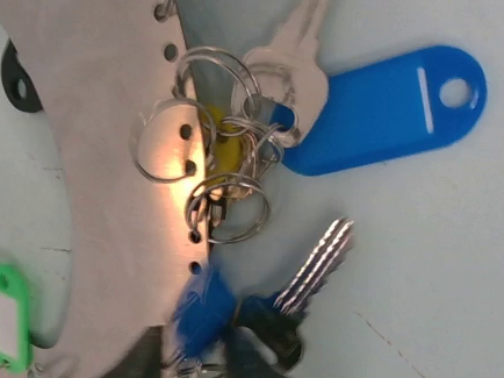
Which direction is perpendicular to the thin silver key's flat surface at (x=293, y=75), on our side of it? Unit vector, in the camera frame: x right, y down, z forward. (-0.30, 0.13, -0.94)
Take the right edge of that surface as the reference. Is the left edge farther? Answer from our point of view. Yep.
